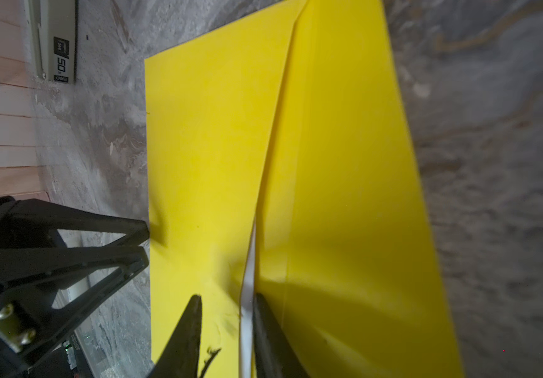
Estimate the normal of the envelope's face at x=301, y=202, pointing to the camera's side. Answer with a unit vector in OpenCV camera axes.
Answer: x=-0.49, y=0.13, z=-0.86
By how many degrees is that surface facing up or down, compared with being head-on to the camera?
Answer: 11° down
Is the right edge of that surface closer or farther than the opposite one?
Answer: Closer
